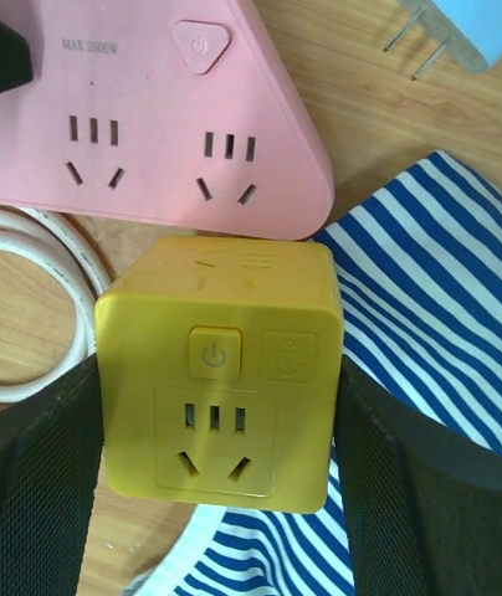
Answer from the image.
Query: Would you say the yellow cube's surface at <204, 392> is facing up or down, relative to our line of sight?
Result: down
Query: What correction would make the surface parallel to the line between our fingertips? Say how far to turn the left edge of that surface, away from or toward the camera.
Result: turn it 4 degrees toward the camera
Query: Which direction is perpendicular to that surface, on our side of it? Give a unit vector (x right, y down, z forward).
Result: [-0.06, 0.32, -0.95]
